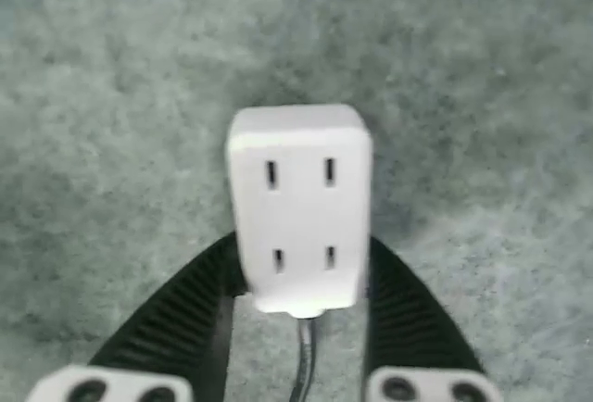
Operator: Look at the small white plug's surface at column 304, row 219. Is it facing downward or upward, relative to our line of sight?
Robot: Downward
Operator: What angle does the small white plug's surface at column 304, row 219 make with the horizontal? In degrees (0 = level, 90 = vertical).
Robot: 1°
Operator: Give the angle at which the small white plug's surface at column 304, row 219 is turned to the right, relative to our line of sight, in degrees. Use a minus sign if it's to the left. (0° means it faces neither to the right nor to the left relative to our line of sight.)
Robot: 1
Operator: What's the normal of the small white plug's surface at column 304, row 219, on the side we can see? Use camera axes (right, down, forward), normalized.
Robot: [0.00, 0.55, -0.84]
